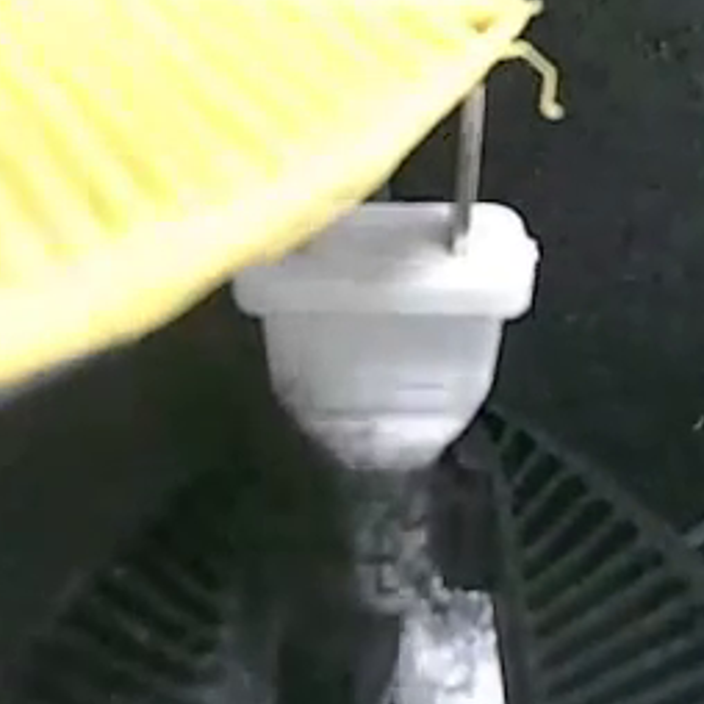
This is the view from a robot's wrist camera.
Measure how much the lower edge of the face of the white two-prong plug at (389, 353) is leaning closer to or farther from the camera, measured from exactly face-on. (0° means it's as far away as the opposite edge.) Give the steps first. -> Normal (right, down, forward): (-0.07, 0.67, -0.74)
Result: 42 degrees farther from the camera
